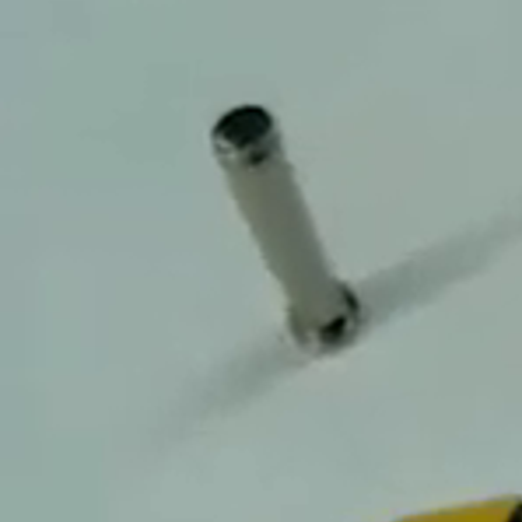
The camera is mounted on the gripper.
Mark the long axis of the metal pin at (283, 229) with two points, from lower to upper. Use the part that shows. (341, 344) and (232, 110)
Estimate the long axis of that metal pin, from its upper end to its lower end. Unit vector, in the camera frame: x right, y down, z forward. [0.33, 0.57, 0.75]
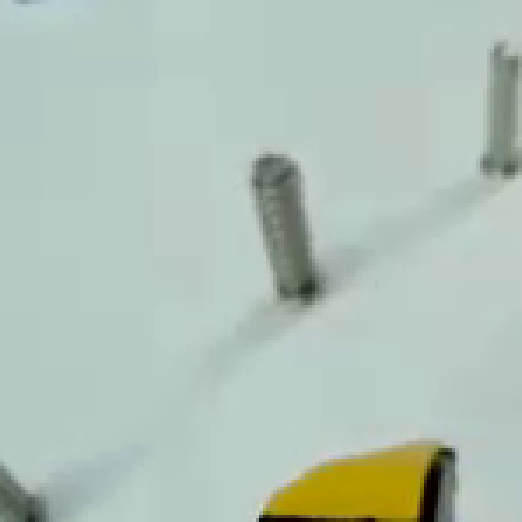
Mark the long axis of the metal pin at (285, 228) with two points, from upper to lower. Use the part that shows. (271, 154) and (301, 301)
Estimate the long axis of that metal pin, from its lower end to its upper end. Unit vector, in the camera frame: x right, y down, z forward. [-0.17, -0.67, -0.72]
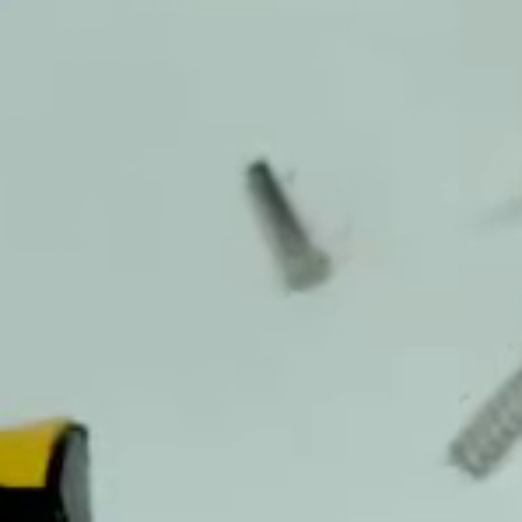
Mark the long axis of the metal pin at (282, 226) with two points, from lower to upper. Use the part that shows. (314, 286) and (252, 165)
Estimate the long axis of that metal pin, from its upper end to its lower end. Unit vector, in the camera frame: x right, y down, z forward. [0.37, 0.77, -0.52]
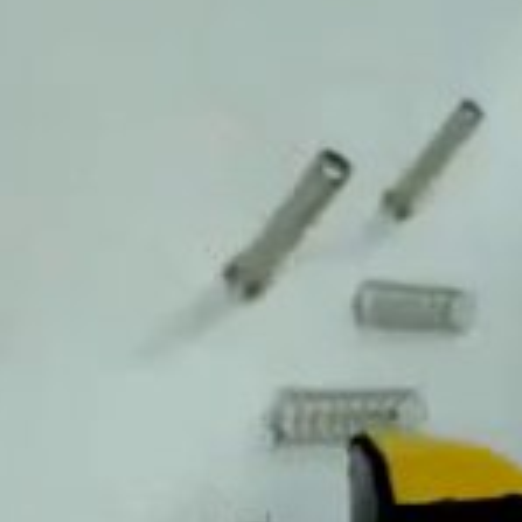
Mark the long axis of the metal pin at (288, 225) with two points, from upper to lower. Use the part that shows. (342, 156) and (232, 292)
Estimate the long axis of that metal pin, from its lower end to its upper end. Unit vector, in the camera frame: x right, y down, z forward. [0.49, -0.58, -0.65]
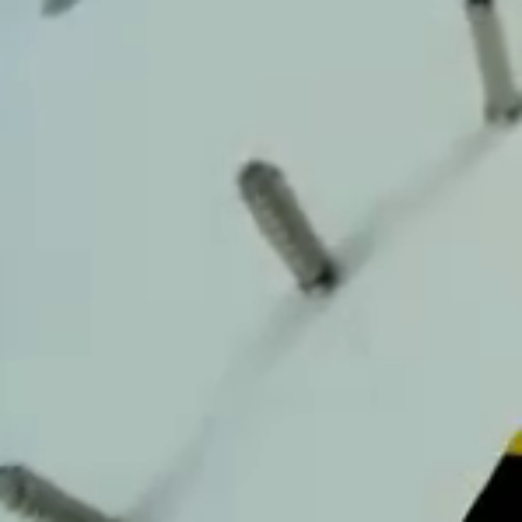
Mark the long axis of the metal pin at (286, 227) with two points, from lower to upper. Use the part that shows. (328, 291) and (248, 162)
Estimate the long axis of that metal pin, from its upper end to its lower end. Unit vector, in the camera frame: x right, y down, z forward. [0.41, 0.56, 0.72]
